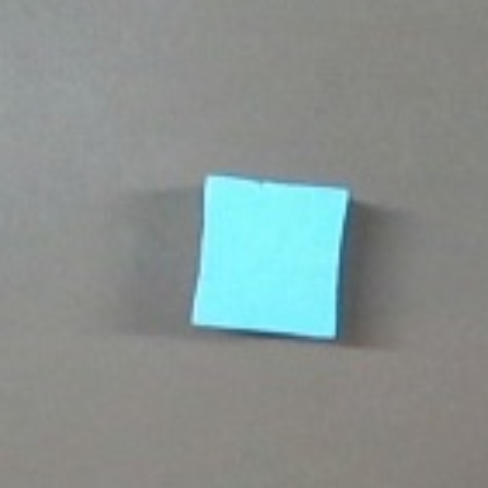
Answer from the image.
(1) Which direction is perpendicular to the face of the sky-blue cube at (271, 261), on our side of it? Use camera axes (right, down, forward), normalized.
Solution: [-0.02, -0.02, -1.00]
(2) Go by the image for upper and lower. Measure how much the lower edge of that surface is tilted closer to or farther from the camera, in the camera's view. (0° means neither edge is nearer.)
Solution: 0°
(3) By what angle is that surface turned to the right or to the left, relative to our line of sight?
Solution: 0°
